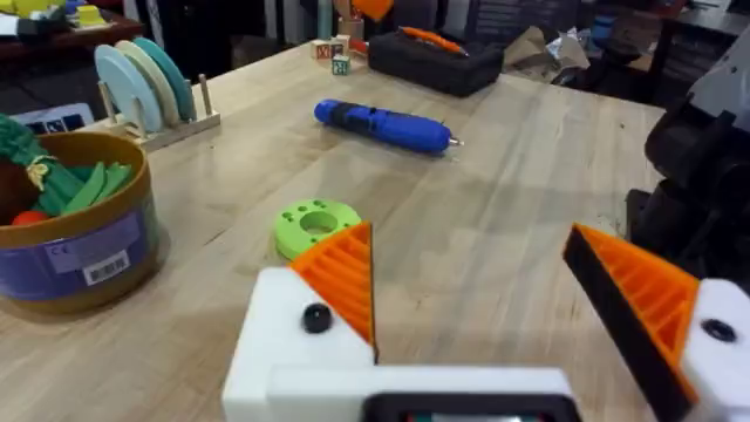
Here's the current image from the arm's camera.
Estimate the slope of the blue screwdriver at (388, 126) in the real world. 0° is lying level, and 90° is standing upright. 2 degrees.
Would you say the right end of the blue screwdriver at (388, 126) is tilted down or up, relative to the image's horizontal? Down.
